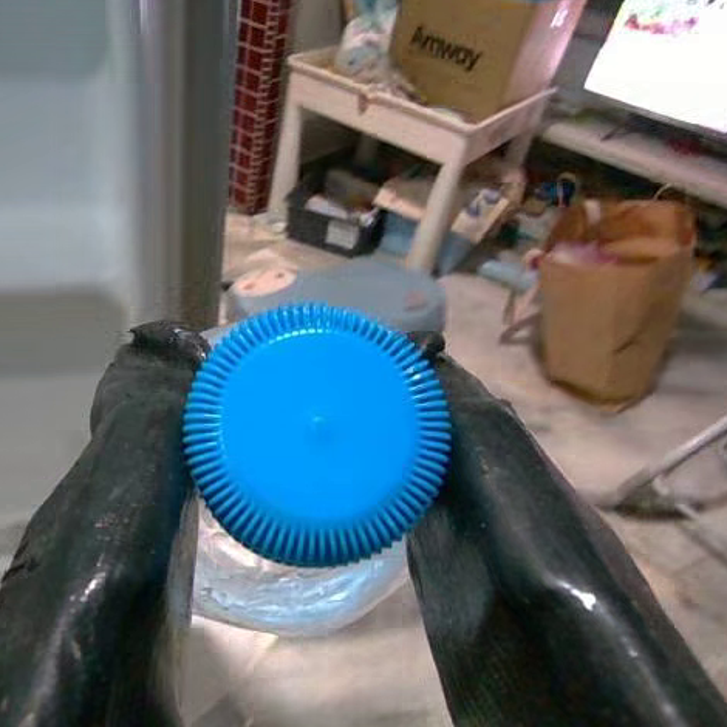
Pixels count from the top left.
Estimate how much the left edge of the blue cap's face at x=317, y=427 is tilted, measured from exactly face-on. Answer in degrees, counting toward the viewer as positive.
6
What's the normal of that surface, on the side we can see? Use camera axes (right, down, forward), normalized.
x=0.17, y=-0.21, z=-0.96
